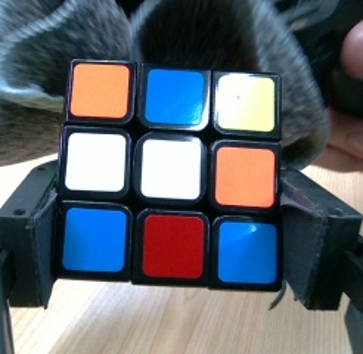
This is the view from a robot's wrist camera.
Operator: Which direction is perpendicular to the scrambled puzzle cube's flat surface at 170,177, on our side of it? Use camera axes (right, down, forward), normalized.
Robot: [0.13, -0.05, -0.99]
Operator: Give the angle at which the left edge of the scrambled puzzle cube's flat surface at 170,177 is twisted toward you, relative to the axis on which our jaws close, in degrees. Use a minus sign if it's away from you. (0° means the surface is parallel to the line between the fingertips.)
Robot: -2
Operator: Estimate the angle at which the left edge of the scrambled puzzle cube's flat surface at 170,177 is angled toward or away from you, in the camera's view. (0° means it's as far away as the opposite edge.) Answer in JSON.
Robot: {"direction": "toward", "degrees": 6}
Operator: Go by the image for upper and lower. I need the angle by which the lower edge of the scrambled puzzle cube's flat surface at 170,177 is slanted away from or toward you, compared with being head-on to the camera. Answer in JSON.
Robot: {"direction": "toward", "degrees": 3}
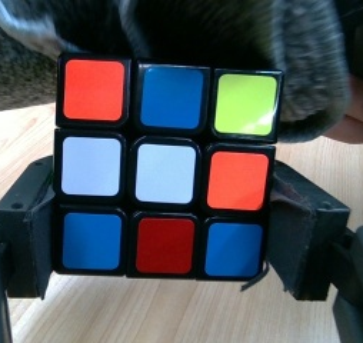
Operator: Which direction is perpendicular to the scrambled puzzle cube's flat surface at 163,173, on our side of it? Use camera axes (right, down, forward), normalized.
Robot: [0.18, 0.13, -0.97]
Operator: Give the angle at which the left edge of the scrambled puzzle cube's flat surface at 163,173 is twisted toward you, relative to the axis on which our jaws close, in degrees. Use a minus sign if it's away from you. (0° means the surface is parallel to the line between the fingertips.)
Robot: 0
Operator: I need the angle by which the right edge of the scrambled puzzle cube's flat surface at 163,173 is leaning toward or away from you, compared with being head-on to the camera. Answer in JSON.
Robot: {"direction": "away", "degrees": 8}
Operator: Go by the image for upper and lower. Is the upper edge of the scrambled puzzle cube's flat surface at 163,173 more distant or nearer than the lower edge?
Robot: nearer
